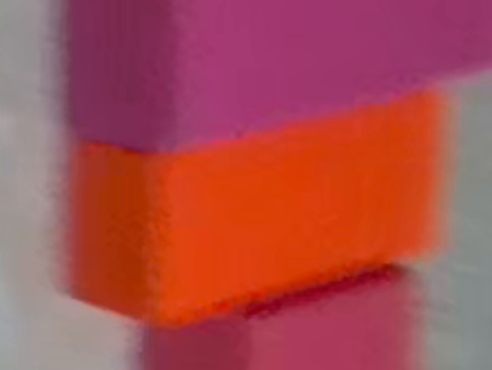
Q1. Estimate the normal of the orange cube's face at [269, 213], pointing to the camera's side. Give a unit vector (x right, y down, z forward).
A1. [0.80, 0.22, -0.56]

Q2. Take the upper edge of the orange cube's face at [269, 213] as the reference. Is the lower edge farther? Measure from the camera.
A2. Yep

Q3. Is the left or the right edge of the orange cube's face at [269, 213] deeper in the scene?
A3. Right

